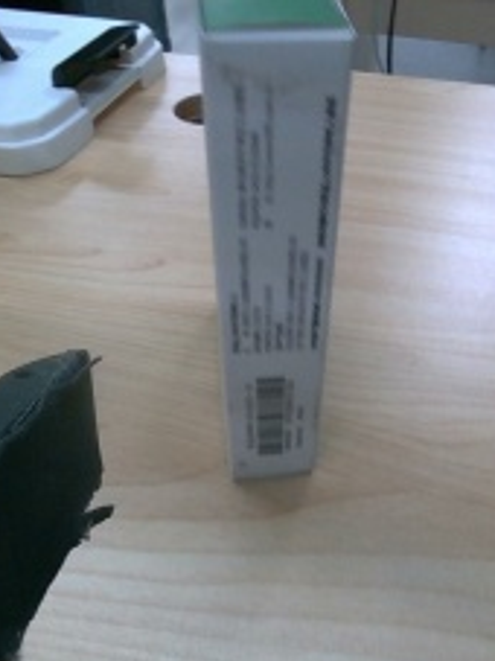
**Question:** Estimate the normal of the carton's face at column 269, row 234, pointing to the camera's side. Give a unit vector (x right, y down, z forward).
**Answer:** [0.08, 0.68, -0.73]

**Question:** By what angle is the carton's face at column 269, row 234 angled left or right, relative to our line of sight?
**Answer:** 7 deg right

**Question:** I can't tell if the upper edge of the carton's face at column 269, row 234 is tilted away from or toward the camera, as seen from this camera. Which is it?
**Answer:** Toward

